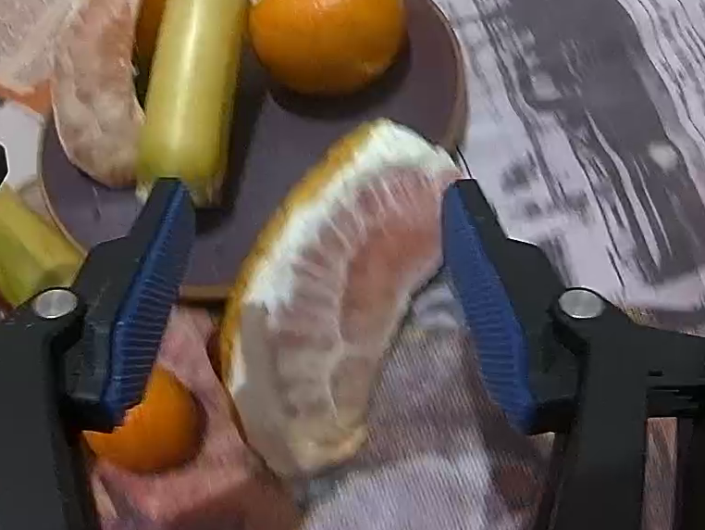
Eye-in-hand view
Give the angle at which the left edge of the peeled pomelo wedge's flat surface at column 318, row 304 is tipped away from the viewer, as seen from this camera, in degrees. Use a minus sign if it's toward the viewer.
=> -21
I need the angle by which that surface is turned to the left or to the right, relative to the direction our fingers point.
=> Right by 24°
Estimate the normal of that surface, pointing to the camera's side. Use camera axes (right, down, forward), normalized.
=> x=0.41, y=0.02, z=-0.91
